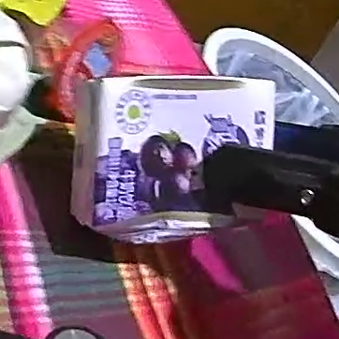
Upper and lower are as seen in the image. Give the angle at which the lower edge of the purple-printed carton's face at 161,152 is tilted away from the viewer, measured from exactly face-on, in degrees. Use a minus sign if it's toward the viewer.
6
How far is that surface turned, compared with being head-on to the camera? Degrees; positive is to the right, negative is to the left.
20
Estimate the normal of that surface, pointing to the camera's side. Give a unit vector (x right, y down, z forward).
[0.35, 0.12, -0.93]
